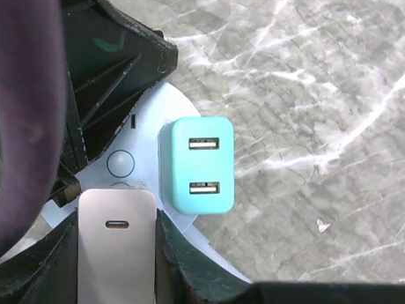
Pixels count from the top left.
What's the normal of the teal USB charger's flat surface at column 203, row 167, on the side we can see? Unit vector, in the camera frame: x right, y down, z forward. [0.17, -0.06, -0.98]
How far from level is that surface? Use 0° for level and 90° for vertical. 4 degrees
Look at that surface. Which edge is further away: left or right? the right edge
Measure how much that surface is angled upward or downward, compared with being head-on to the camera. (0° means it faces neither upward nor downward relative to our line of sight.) 1 degree upward
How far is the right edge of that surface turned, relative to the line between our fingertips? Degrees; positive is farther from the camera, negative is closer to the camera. -1
